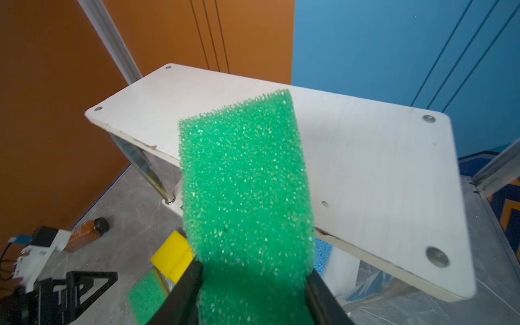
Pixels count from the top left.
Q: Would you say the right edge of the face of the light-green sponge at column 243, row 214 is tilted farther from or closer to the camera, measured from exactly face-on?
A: Closer
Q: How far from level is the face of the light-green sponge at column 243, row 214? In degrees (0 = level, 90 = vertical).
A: 29 degrees
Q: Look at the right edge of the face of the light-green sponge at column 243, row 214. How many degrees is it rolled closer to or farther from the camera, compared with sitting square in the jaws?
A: 8 degrees closer
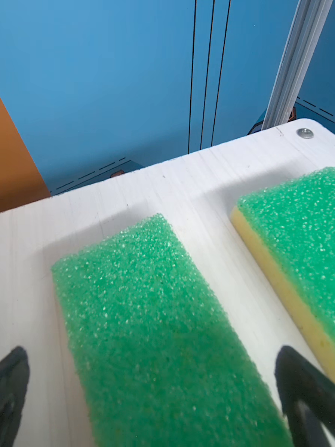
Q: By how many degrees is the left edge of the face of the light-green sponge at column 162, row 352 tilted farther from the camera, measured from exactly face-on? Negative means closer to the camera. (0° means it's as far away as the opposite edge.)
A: 4
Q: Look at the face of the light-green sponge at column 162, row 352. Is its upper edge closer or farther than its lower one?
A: Farther
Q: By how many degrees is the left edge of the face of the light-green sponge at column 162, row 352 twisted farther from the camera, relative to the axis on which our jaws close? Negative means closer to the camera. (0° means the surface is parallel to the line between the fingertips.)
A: 6
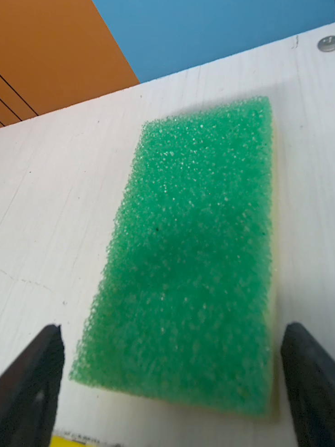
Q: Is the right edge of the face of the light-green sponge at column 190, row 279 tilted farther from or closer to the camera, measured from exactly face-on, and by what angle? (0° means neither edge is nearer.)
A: 24 degrees closer
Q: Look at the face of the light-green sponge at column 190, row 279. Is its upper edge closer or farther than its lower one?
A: Farther
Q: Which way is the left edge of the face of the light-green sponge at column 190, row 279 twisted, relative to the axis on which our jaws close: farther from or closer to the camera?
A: Farther
